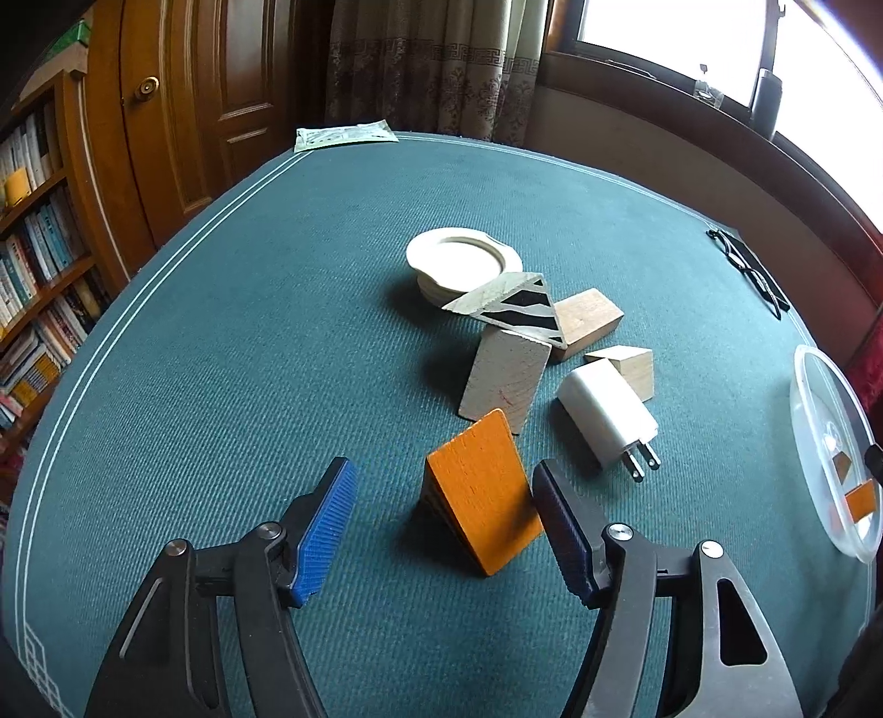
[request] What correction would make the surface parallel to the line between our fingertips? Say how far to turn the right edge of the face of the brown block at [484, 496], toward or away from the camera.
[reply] Turn it 25 degrees toward the camera
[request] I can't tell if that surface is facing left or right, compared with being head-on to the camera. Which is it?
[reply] Right
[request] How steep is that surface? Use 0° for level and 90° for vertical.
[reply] 40 degrees
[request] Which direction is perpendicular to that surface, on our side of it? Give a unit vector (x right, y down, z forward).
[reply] (0.44, -0.04, -0.90)
